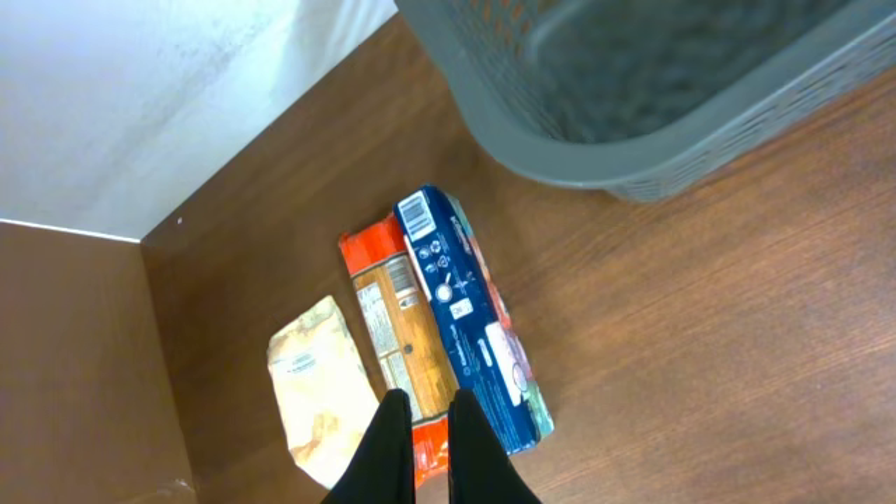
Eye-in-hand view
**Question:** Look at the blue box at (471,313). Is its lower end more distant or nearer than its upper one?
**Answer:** nearer

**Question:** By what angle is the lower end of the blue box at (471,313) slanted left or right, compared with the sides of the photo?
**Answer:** right by 23°

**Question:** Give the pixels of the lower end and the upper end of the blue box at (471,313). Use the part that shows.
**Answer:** (528,448) and (418,188)

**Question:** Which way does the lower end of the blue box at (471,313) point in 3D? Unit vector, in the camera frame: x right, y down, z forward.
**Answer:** (0.37, 0.87, -0.33)

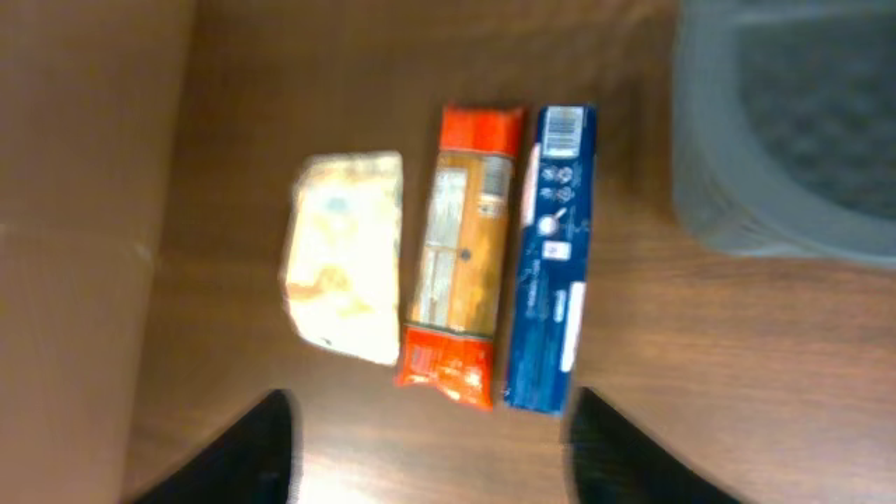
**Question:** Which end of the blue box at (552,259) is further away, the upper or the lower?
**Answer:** upper

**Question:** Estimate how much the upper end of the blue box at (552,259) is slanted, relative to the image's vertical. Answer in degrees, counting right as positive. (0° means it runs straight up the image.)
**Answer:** 5

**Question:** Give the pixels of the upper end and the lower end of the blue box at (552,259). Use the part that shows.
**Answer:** (566,106) and (537,411)

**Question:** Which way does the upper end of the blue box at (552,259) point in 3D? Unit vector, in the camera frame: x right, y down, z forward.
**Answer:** (0.13, -0.98, 0.14)

